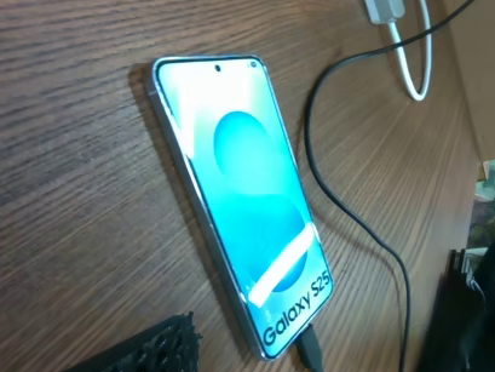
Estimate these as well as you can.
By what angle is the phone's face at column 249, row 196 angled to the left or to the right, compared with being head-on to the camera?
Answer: 46 degrees to the right
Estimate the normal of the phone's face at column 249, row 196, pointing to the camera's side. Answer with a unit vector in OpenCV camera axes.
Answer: [0.71, -0.14, -0.69]
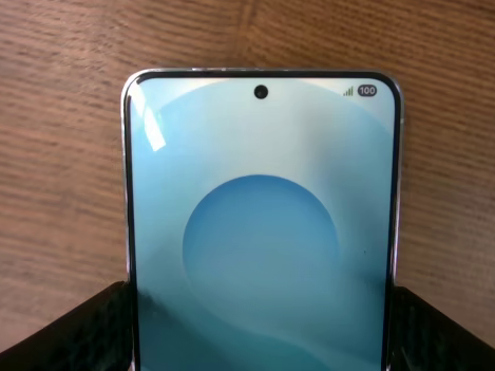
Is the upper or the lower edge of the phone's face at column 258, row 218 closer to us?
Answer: the upper edge
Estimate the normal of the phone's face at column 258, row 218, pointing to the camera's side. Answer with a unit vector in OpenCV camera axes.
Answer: [0.00, 0.12, -0.99]
